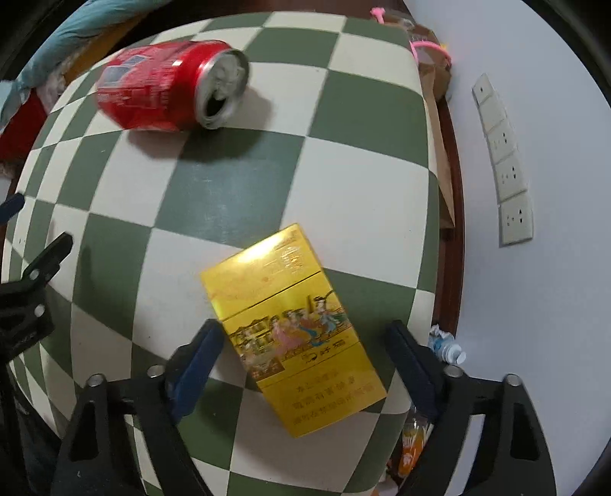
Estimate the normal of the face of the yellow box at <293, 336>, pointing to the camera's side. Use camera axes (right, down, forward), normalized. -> x=0.00, y=-0.16, z=-0.99
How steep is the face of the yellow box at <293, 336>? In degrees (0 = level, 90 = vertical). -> 0 degrees.
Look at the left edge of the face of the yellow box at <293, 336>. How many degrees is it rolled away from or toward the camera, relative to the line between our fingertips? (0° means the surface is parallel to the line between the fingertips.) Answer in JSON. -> {"direction": "away", "degrees": 1}
